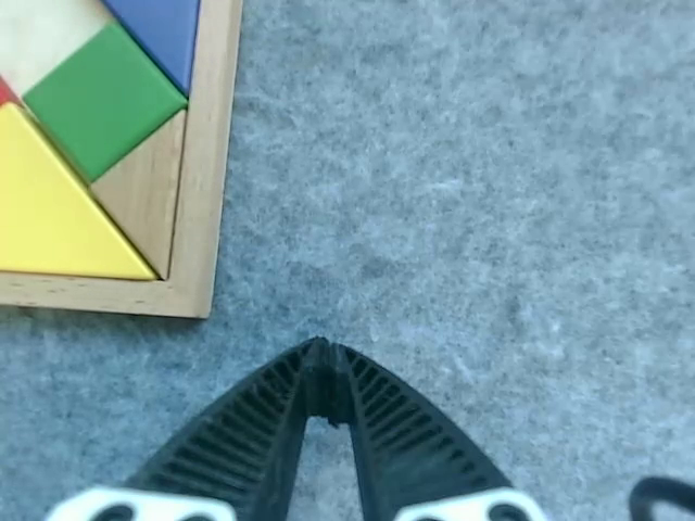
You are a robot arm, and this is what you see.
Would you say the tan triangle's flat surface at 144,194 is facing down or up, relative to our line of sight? Up.
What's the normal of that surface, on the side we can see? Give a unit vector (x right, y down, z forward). x=-0.04, y=-0.11, z=-0.99
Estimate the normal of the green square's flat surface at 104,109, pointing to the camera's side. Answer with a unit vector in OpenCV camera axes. x=-0.06, y=-0.13, z=-0.99
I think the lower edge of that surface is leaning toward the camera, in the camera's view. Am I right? Yes.
